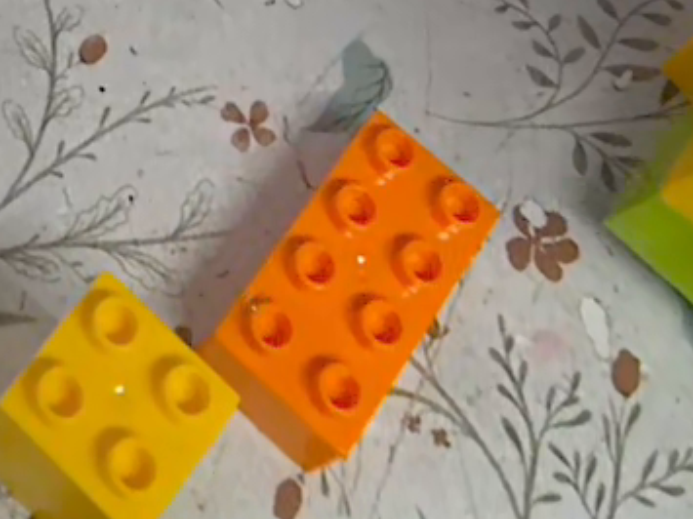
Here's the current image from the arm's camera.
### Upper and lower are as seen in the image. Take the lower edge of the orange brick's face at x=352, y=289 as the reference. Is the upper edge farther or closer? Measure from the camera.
farther

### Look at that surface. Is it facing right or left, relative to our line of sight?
right

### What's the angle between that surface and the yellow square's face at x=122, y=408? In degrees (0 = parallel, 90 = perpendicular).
4°

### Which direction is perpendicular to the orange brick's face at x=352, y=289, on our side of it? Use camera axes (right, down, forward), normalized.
[0.31, -0.26, -0.92]

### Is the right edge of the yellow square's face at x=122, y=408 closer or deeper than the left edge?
deeper

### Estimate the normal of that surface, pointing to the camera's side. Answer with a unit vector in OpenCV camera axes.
[0.36, -0.22, -0.91]

